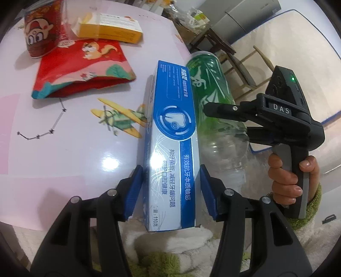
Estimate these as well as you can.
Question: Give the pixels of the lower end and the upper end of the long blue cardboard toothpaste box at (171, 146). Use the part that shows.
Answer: (172, 232) and (171, 60)

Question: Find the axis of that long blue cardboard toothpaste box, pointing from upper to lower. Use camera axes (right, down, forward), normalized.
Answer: [0.00, 0.92, -0.39]

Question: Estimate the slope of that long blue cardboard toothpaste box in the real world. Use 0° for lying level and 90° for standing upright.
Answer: 0 deg.

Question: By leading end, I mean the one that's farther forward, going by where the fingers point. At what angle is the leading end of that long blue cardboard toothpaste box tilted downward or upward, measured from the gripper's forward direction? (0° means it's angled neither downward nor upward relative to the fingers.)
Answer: Up by 51 deg.

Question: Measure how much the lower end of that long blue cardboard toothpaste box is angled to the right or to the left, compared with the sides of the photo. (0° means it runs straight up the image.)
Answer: 0 deg.

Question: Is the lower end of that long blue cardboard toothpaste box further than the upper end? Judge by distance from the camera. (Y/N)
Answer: N

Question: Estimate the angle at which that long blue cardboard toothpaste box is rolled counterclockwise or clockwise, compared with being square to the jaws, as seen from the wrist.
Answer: 0 deg.

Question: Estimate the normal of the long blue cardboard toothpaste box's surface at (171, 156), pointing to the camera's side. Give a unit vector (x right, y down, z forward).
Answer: [0.30, -0.37, -0.88]

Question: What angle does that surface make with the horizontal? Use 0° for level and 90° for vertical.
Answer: 16 deg.

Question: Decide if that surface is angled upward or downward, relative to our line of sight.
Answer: Up.

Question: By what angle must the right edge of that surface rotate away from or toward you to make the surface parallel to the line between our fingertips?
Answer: Turn it toward me by 17 deg.

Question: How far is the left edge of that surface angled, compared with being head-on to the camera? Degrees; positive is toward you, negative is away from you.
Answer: 19

